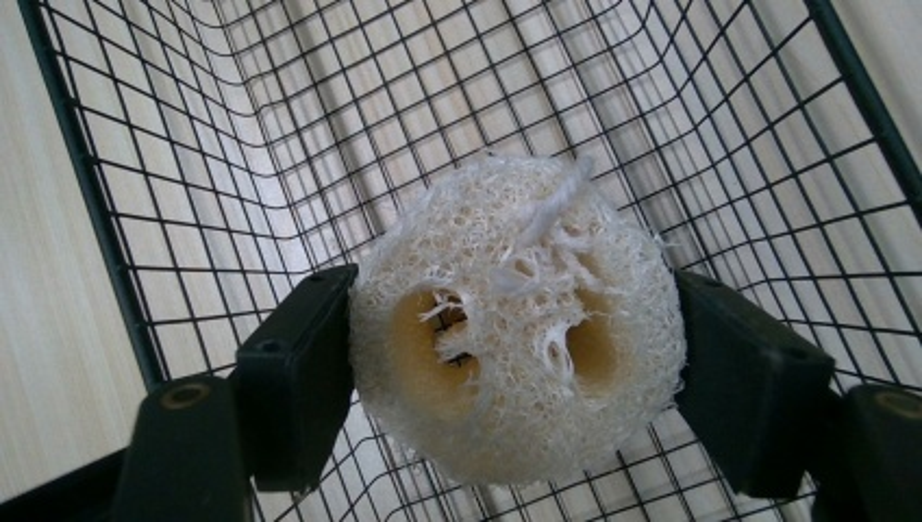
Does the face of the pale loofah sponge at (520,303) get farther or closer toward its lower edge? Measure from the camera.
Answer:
Farther.
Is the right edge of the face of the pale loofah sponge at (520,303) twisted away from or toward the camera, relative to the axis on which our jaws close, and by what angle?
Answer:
6° toward the camera.
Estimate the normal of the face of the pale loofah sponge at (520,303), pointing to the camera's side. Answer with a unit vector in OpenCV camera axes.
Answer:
x=-0.09, y=0.17, z=-0.98
